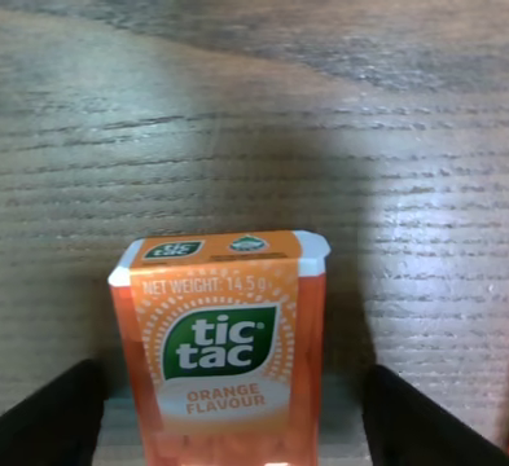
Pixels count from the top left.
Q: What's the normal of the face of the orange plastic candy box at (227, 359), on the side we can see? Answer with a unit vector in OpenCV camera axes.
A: x=0.07, y=0.35, z=-0.93
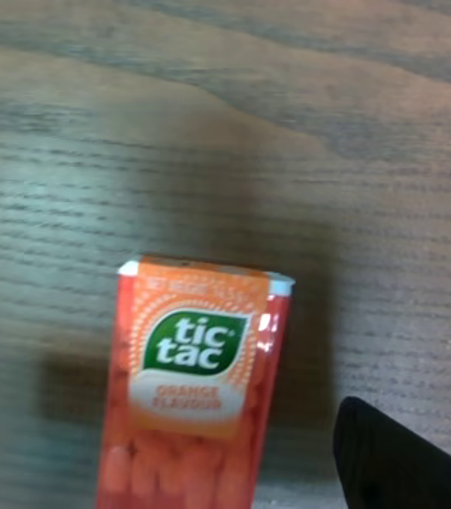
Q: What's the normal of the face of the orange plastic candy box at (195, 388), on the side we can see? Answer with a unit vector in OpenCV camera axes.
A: x=0.10, y=0.12, z=-0.99
